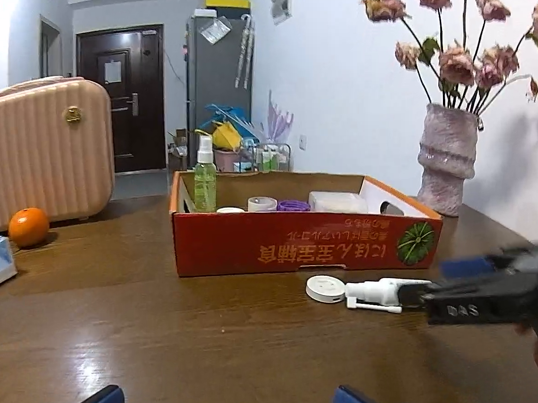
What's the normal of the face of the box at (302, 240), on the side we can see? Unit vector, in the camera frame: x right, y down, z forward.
(0.22, 0.31, -0.92)

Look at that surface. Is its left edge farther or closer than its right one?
closer

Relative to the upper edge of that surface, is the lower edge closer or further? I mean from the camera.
further

